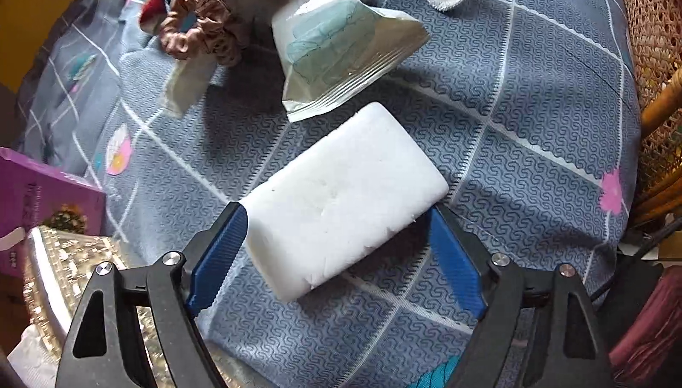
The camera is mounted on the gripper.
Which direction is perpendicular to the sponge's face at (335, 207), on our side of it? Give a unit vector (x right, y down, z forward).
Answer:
x=-0.15, y=-0.03, z=-0.99
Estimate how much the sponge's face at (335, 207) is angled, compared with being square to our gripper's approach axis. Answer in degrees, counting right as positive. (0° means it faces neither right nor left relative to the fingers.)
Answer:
-12
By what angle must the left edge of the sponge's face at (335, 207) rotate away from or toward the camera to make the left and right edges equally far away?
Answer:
turn it toward the camera by 10°
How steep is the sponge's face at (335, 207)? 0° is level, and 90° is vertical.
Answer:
4°
